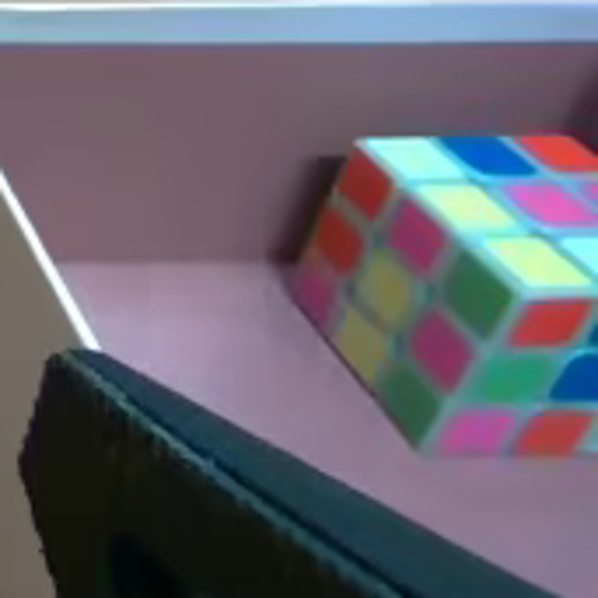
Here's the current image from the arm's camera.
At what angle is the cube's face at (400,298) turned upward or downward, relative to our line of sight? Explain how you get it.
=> Normal (right, down, forward): (-0.80, 0.10, -0.59)
Result: 9° down
